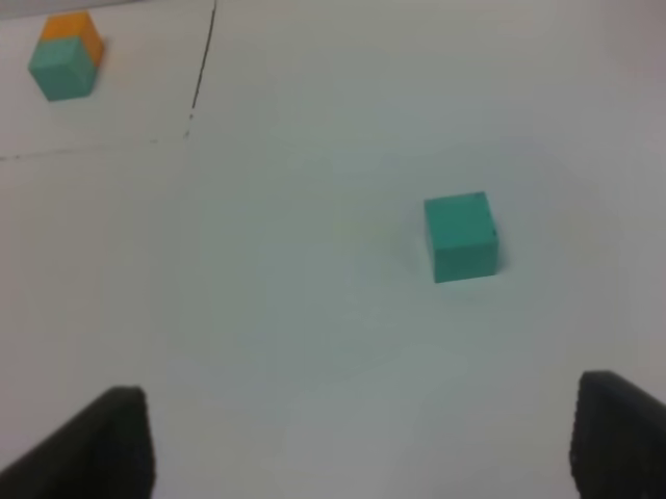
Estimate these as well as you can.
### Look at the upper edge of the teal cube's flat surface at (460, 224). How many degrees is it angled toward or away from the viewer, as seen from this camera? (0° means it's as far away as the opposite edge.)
40 deg away

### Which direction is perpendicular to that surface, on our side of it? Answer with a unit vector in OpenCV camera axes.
[-0.14, -0.61, -0.78]

